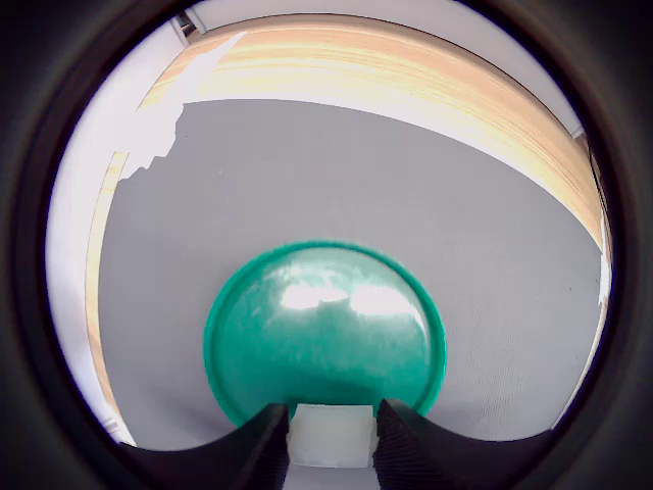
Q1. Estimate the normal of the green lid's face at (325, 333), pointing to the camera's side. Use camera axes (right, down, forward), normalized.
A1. [-0.06, -0.10, -0.99]

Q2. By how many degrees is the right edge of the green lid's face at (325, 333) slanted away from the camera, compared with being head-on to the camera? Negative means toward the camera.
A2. -4

